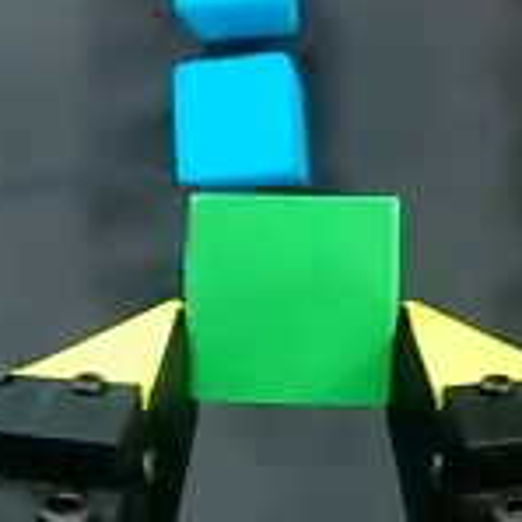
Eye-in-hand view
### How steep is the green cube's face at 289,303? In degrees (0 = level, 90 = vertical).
6°.

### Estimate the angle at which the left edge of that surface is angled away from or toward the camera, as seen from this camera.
Away from the camera by 1°.

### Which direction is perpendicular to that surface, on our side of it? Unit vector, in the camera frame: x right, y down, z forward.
x=-0.06, y=-0.02, z=-1.00

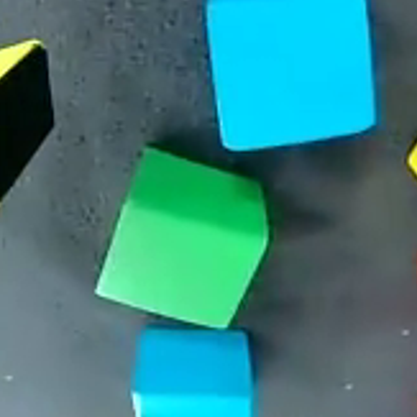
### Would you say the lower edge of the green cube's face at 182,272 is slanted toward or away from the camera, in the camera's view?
Away from the camera.

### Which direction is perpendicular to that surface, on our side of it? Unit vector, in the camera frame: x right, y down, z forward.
x=-0.04, y=0.48, z=-0.87

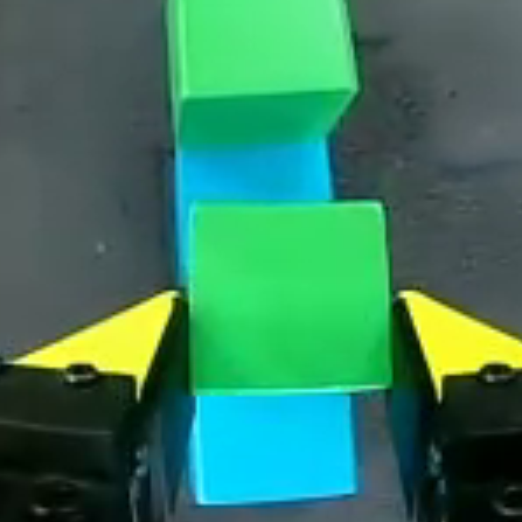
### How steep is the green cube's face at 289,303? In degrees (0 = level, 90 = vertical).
3°.

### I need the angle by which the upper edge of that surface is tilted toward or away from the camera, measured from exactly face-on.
Away from the camera by 6°.

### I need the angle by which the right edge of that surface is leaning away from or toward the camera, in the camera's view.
Away from the camera by 5°.

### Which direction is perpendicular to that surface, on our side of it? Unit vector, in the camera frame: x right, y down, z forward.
x=0.06, y=-0.16, z=-0.98

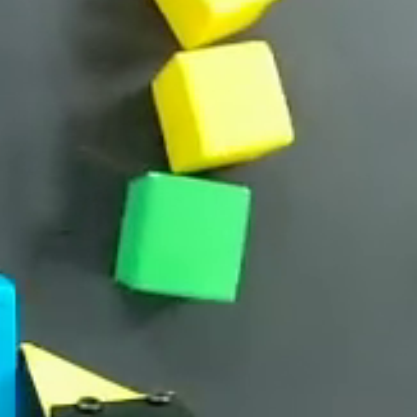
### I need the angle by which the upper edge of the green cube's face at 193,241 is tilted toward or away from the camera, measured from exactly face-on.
Away from the camera by 1°.

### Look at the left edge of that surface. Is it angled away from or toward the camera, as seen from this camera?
Toward the camera.

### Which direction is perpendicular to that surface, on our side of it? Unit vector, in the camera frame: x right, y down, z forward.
x=0.34, y=-0.08, z=-0.94

